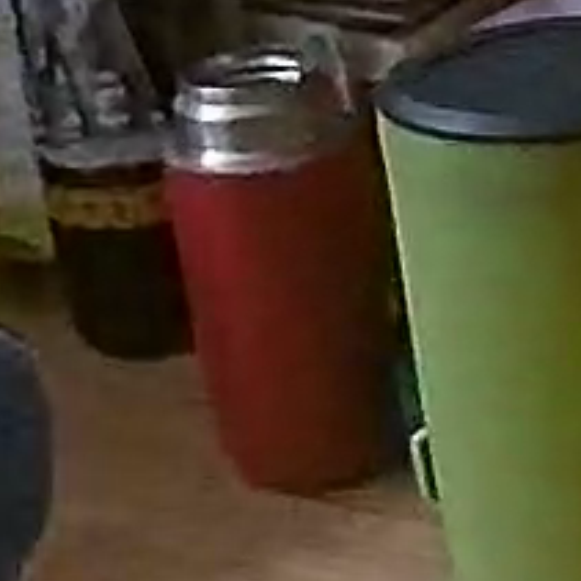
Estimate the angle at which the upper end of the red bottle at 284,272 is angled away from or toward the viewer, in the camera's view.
toward the viewer by 20°
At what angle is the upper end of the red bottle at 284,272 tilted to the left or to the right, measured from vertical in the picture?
to the left by 8°
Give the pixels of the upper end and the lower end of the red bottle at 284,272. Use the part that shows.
255,52 and 320,491
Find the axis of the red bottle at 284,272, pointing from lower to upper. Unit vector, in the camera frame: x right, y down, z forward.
[-0.13, -0.93, -0.34]
